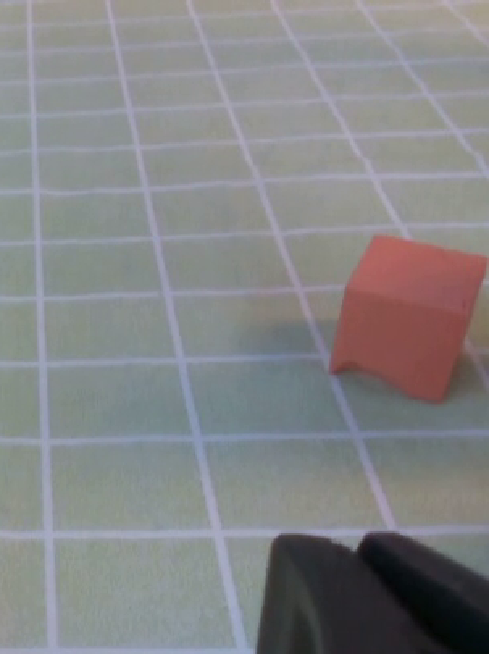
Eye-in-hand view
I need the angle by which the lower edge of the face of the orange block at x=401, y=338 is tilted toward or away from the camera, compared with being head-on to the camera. Away by 32°
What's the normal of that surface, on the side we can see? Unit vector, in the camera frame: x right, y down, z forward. (-0.30, 0.50, -0.81)
